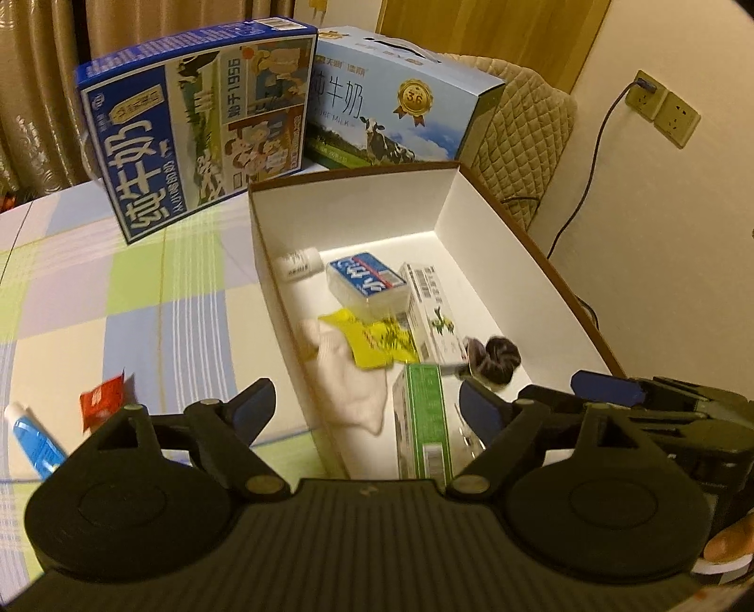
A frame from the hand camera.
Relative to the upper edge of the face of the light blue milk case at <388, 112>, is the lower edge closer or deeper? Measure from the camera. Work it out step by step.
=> Normal (right, down, forward): x=-0.52, y=0.63, z=-0.58
Result: deeper
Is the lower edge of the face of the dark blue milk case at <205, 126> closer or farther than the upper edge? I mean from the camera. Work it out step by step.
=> Normal (right, down, forward): x=0.66, y=0.69, z=-0.30
Result: farther
